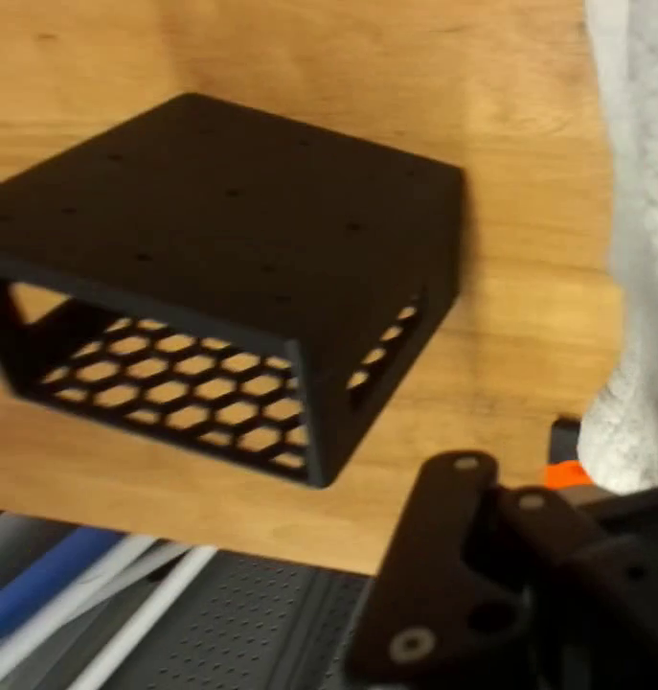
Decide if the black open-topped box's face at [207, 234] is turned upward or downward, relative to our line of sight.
Upward
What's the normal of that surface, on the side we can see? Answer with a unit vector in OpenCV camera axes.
(-0.06, -0.72, -0.69)
